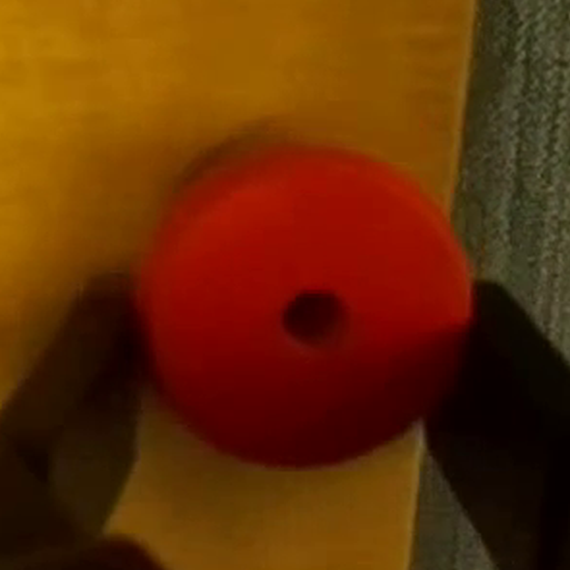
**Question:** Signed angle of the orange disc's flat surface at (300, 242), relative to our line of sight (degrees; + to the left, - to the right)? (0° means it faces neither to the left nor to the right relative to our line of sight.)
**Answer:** -10

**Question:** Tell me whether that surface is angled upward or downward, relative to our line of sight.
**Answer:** down

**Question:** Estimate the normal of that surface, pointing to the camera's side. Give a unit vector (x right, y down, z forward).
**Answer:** x=0.15, y=0.35, z=-0.92

